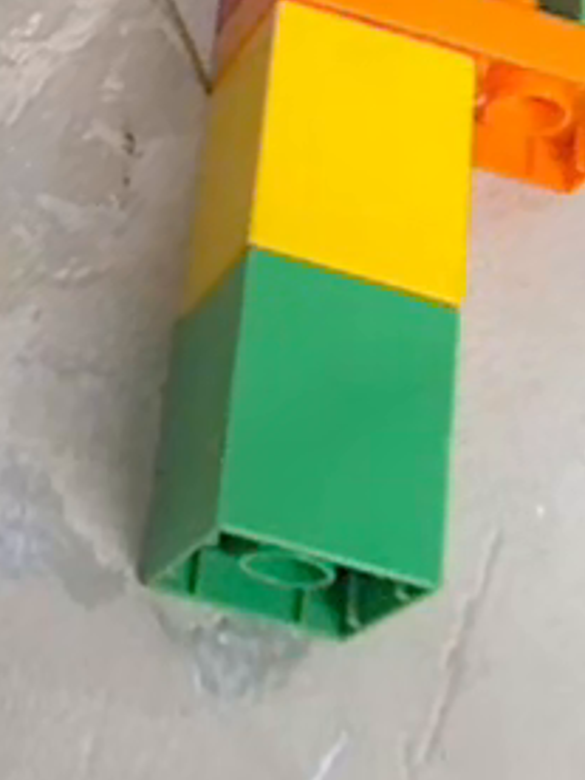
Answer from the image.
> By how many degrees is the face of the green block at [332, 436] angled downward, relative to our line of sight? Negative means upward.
-21
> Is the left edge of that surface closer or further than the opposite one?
Closer
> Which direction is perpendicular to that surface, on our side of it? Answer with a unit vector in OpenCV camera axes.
x=0.30, y=-0.36, z=-0.88
